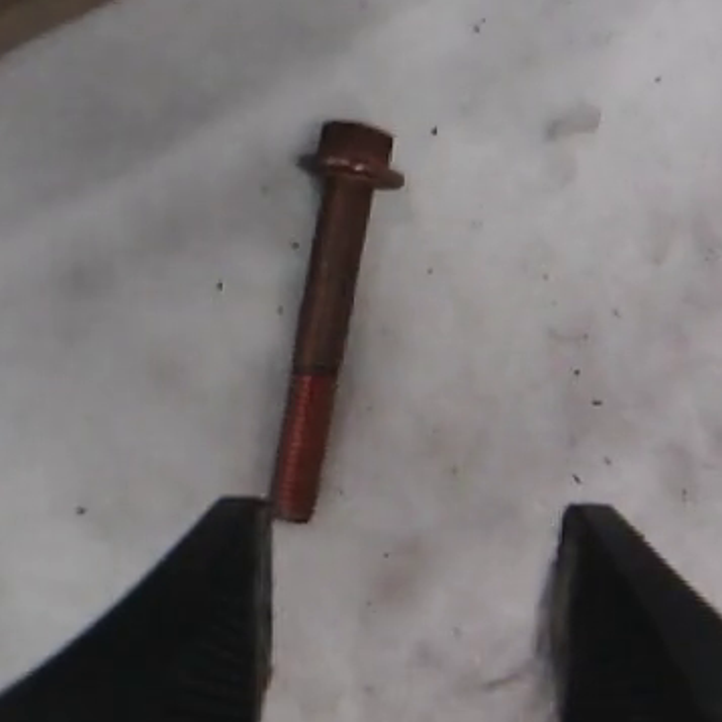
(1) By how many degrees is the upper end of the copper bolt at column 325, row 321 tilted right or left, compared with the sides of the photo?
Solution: right by 11°
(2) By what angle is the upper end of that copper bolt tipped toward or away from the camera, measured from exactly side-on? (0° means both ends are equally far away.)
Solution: away by 5°
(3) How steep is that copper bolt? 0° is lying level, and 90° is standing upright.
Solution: 0°
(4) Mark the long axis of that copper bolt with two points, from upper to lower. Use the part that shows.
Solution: column 362, row 125 and column 288, row 521
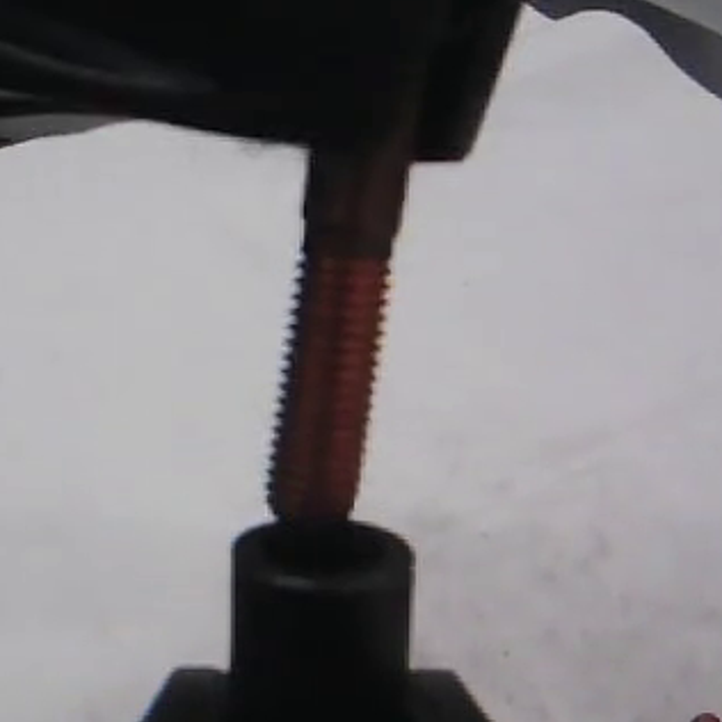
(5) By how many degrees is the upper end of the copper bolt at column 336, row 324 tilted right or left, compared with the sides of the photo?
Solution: right by 7°
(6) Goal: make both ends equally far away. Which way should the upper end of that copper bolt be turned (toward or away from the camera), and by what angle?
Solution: turn it away from the camera by 10°
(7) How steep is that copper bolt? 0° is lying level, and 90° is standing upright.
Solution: 62°
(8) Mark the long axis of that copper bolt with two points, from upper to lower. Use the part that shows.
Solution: column 361, row 115 and column 313, row 524
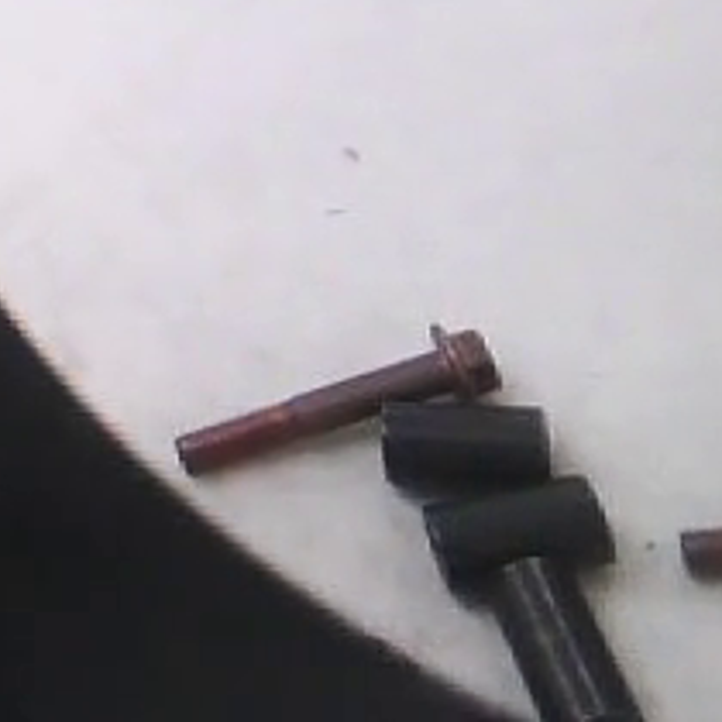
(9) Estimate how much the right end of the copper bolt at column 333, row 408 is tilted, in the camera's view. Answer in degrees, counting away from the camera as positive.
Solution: -1
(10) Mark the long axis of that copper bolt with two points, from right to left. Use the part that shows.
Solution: column 489, row 353 and column 182, row 461
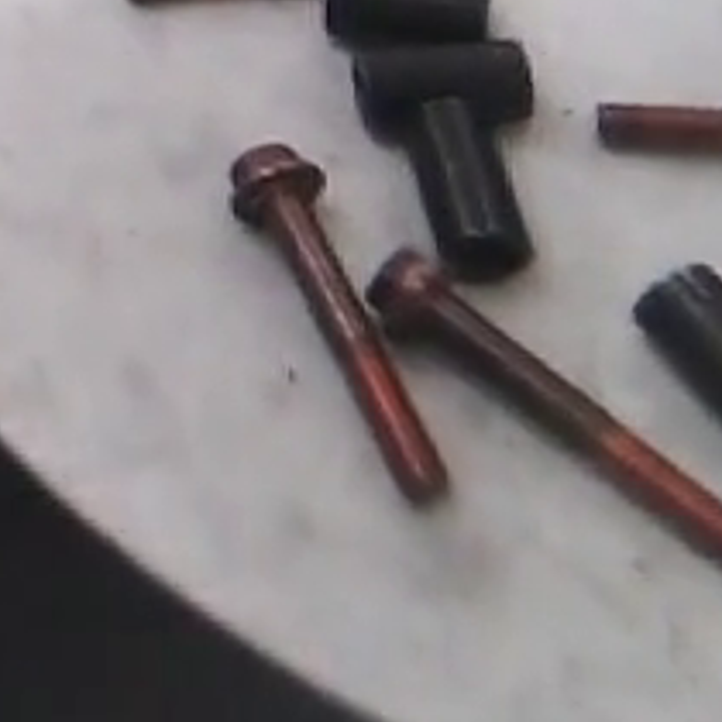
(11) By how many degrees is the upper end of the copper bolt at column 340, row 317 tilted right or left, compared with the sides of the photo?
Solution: left by 28°
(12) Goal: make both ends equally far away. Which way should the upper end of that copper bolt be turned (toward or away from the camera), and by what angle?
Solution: turn it toward the camera by 24°
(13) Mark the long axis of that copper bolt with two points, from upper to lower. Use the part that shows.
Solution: column 251, row 150 and column 437, row 499
